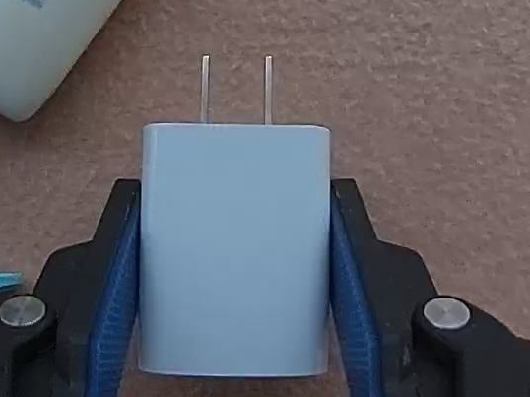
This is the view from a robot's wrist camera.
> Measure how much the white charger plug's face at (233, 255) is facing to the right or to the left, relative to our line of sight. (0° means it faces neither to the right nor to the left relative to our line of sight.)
0°
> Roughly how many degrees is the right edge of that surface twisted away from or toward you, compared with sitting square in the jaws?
0°
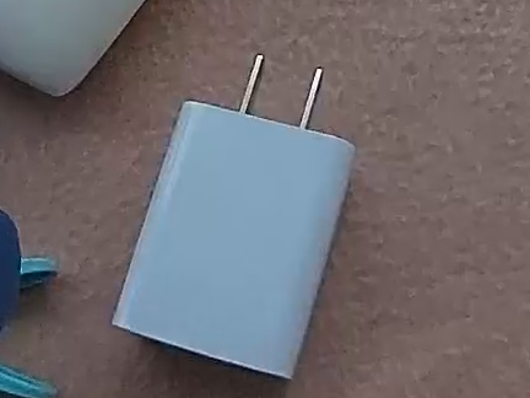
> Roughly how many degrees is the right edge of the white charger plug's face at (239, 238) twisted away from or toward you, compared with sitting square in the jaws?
1° toward
